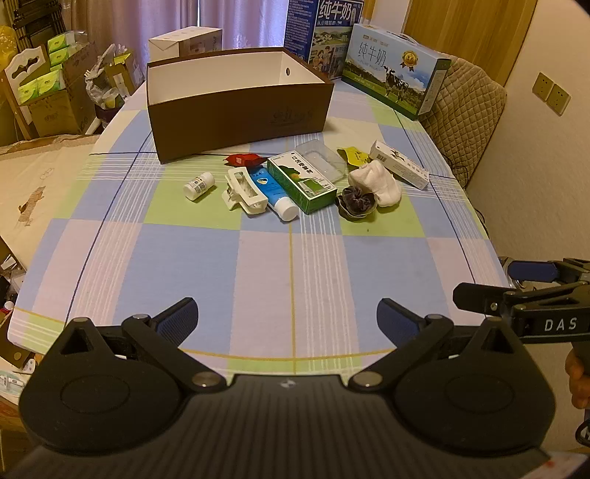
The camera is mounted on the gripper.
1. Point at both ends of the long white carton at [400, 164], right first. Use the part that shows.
[428, 185] and [371, 145]
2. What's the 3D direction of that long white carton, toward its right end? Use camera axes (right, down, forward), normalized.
[0.85, 0.53, -0.02]
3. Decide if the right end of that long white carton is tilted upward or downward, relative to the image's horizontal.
downward
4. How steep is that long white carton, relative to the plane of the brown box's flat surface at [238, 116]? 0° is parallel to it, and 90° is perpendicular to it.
55 deg
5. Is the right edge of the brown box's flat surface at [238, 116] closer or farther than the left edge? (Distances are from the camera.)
farther
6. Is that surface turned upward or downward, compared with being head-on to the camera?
downward
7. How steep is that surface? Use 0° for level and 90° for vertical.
88 deg
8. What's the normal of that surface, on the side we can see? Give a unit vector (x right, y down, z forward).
[0.47, 0.78, -0.41]
